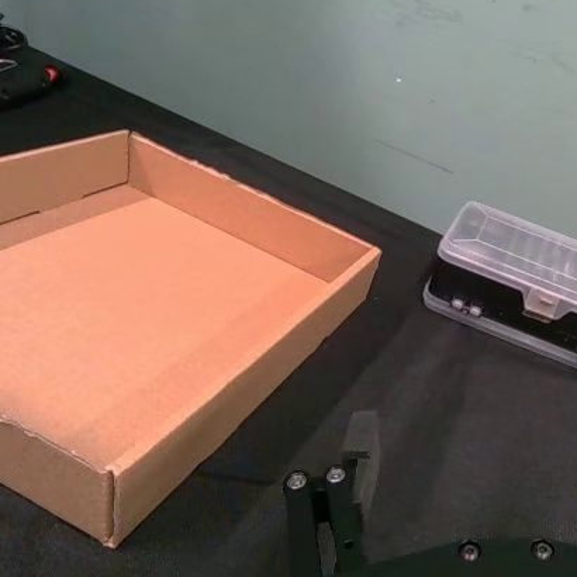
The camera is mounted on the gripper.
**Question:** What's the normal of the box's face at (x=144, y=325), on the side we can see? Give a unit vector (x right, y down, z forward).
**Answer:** [0.16, -0.79, -0.59]

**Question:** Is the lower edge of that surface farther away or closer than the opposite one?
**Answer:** closer

